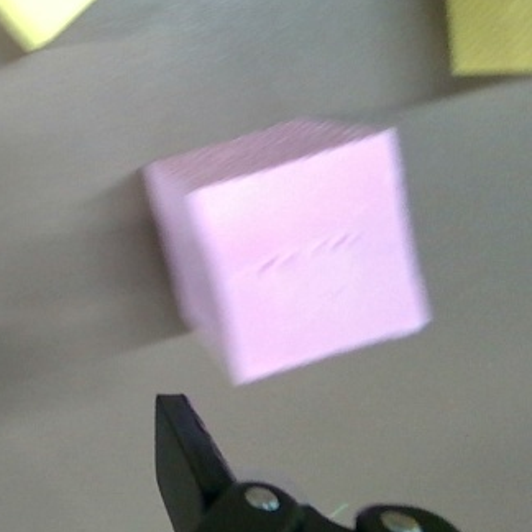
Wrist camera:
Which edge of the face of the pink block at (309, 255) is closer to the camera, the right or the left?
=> left
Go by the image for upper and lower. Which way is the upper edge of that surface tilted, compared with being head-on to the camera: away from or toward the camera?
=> toward
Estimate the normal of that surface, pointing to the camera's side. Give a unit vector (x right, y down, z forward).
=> (0.34, 0.27, -0.90)
